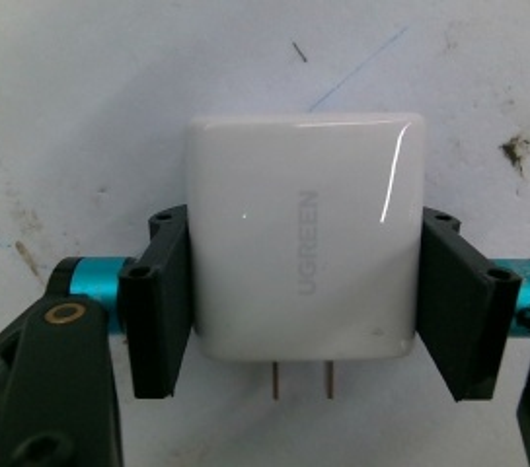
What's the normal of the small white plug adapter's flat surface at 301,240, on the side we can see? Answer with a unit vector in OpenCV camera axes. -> [-0.01, 0.18, -0.98]
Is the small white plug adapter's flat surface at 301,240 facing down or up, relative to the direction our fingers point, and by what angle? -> 7° up
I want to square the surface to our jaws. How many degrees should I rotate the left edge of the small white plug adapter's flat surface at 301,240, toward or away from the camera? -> turn it 1° toward the camera
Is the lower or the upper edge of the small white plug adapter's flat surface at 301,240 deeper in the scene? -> the lower edge
